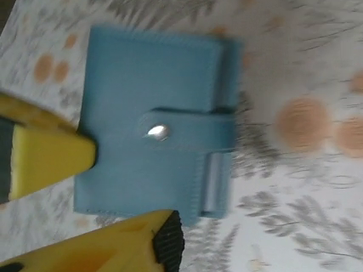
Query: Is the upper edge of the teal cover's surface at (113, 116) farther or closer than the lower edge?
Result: closer
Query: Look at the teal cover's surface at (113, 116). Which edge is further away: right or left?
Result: left
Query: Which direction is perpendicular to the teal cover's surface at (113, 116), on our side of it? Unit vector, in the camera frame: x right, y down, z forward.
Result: (-0.29, 0.19, -0.94)
